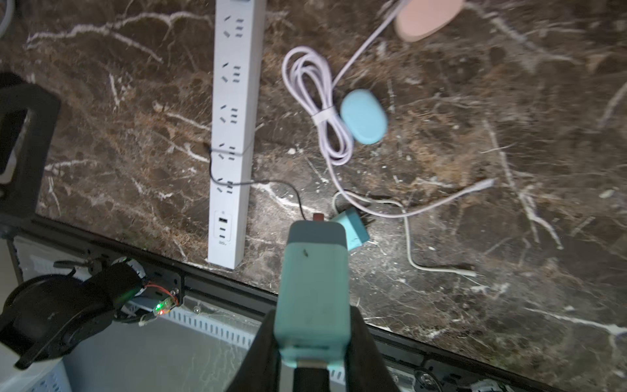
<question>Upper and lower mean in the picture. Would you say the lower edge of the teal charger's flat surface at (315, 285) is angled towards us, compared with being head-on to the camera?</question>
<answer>yes</answer>
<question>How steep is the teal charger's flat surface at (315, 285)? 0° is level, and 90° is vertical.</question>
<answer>62°</answer>
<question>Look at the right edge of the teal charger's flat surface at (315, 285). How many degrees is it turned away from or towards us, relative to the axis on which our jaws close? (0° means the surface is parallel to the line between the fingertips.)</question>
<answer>1° towards</answer>
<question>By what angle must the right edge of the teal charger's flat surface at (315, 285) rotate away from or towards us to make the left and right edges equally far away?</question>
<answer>0°</answer>
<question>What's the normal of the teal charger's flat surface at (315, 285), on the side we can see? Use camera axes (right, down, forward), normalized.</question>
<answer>[-0.01, -0.70, -0.71]</answer>
